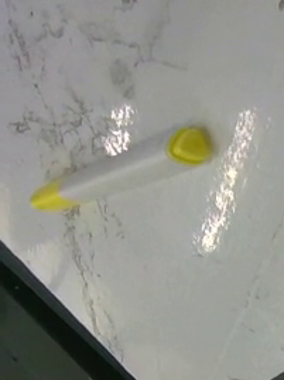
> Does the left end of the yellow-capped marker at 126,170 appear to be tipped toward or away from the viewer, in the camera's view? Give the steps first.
Ends: left 31,205; right 210,139
Axis, right to left (right, down, forward): (-0.47, 0.19, 0.86)
Result: Away from the viewer
